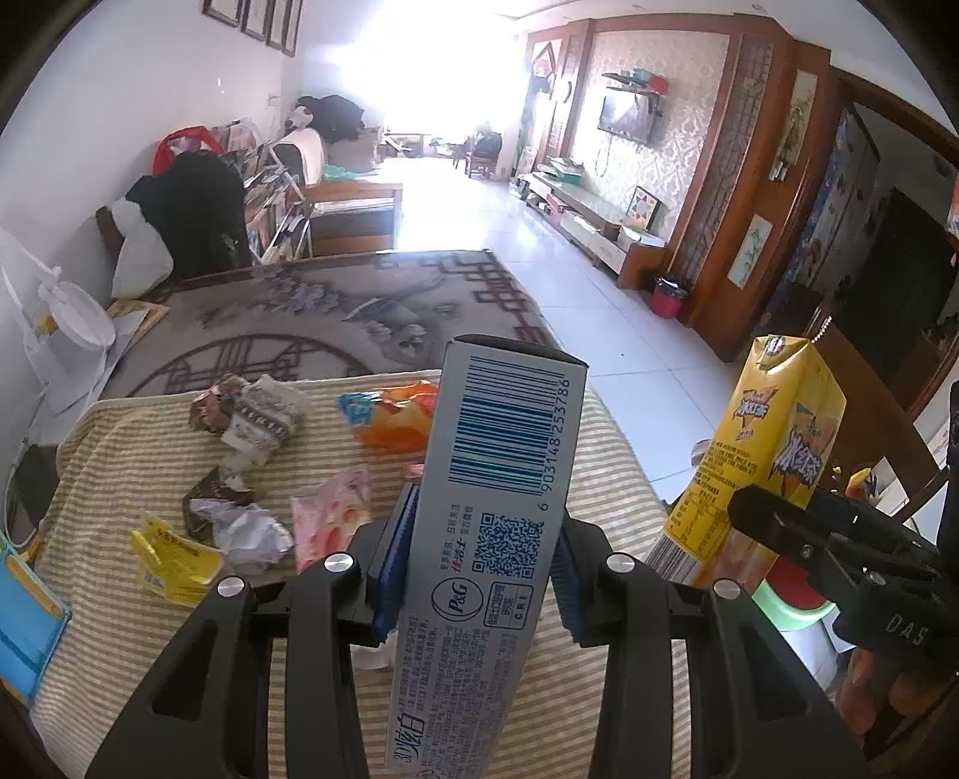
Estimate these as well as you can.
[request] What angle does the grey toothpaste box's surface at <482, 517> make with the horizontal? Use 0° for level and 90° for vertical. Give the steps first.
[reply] Normal (right, down, forward): x=0.01, y=-0.11, z=-0.99
Up: x=0.13, y=-0.71, z=-0.69
Result: 40 deg
